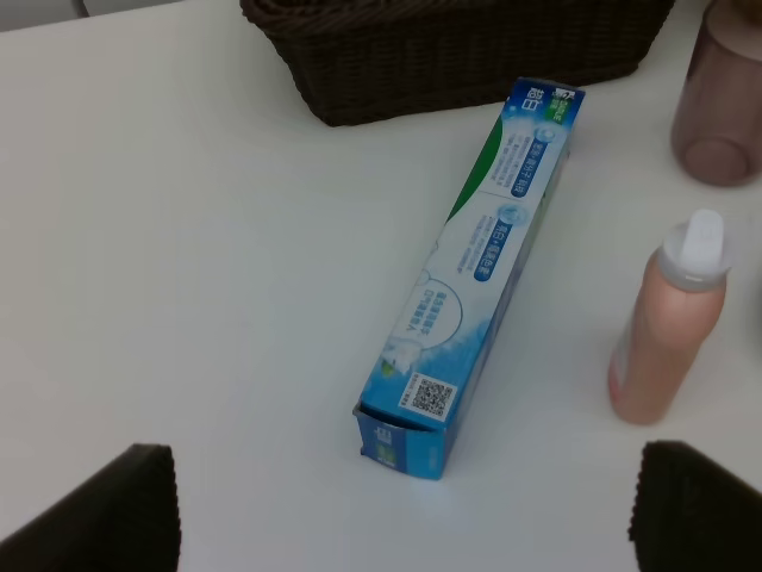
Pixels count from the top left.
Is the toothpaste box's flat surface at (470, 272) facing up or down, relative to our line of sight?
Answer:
up
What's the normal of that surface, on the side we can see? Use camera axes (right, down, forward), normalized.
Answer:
x=-0.06, y=-0.59, z=-0.80
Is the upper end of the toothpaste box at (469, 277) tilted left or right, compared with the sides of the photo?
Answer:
right
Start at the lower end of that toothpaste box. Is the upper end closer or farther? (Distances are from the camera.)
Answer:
farther
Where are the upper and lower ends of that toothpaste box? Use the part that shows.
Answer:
(558, 81) and (384, 464)
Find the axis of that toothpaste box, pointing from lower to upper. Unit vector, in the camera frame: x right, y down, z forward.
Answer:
x=0.40, y=-0.75, z=0.52
